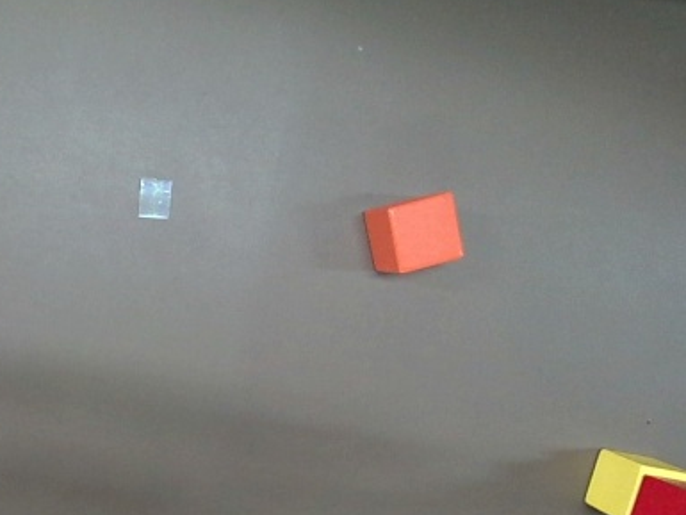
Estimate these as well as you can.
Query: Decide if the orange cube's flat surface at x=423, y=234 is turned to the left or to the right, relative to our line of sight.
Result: right
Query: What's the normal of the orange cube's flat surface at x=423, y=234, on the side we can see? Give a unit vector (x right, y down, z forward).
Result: (0.33, 0.05, -0.94)
